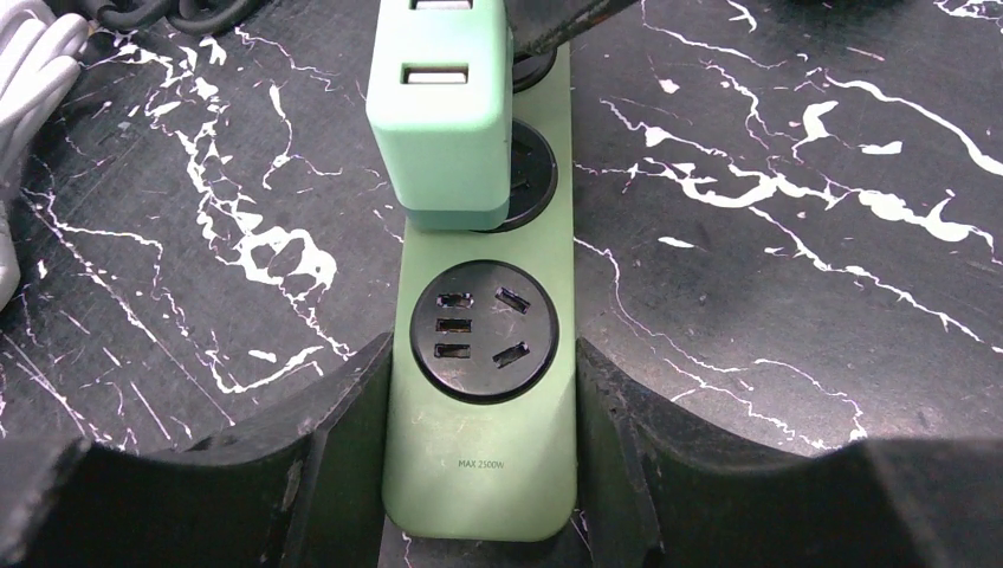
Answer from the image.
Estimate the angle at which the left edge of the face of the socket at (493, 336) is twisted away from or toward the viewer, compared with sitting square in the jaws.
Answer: 1° away from the viewer
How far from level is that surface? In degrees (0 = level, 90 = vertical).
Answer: 11°
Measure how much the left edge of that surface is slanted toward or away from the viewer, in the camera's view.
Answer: 0°
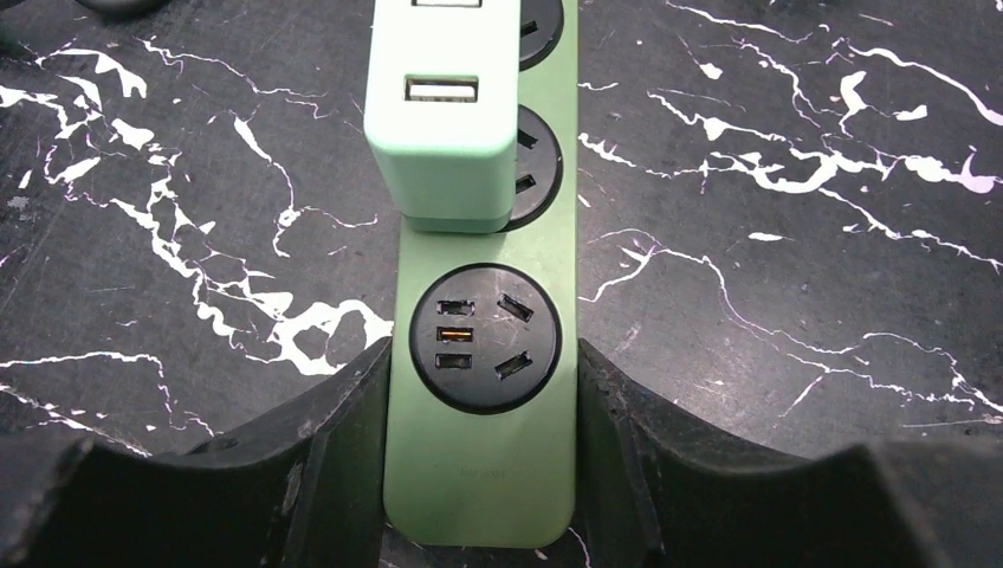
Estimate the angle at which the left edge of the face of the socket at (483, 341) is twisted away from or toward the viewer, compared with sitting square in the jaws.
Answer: 1° toward the viewer
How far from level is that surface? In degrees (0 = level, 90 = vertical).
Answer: 2°
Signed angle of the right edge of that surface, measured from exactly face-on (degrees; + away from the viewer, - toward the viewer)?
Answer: 0
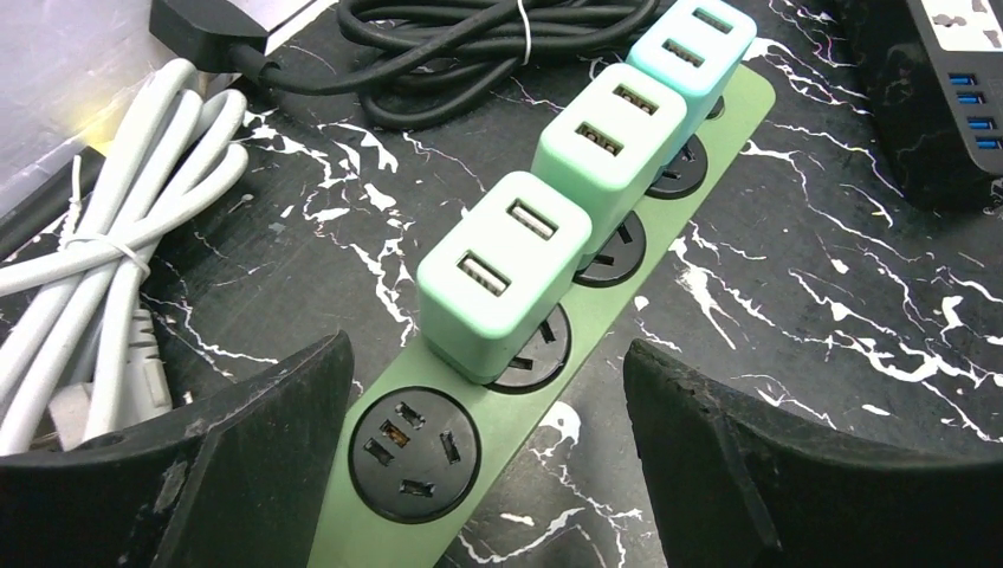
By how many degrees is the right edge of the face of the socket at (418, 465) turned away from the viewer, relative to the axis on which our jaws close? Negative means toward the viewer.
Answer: 6
